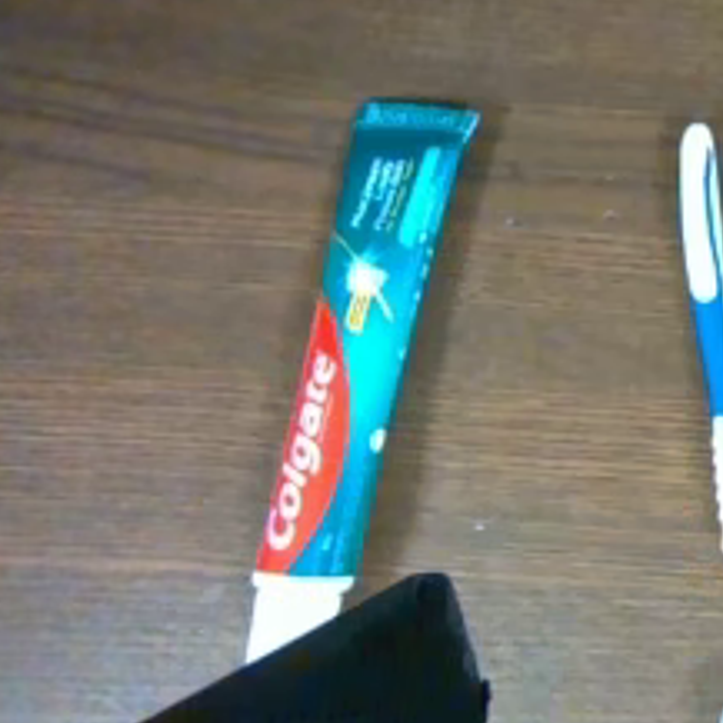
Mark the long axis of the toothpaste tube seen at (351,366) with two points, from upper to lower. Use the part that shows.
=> (413,96) and (285,662)
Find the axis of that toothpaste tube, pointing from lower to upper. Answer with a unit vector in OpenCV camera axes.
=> (0.17, -0.98, 0.07)
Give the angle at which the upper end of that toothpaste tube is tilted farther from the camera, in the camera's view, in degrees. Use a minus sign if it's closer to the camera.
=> 4
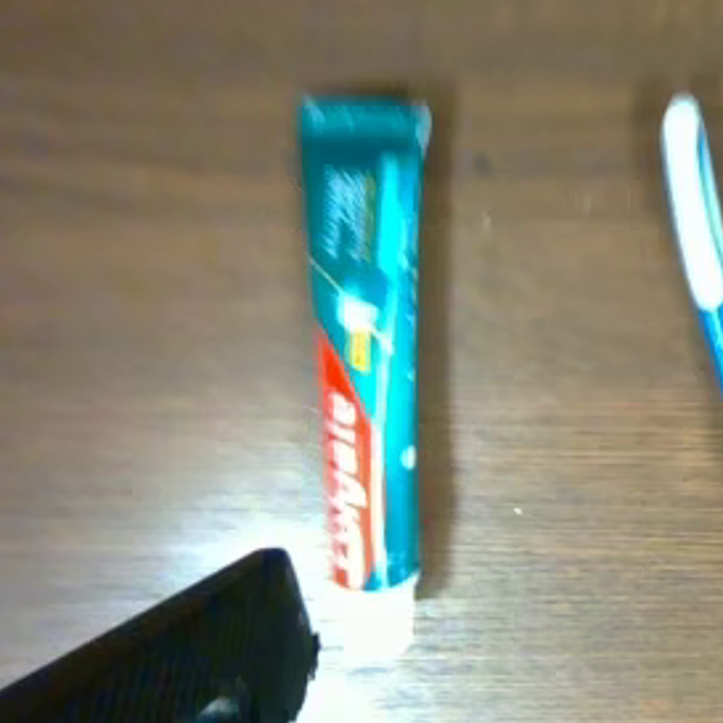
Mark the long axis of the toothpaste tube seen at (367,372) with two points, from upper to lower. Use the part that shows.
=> (354,97) and (382,657)
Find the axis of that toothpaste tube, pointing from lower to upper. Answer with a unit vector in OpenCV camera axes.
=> (-0.06, -0.96, -0.27)
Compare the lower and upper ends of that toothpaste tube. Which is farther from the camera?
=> the lower end
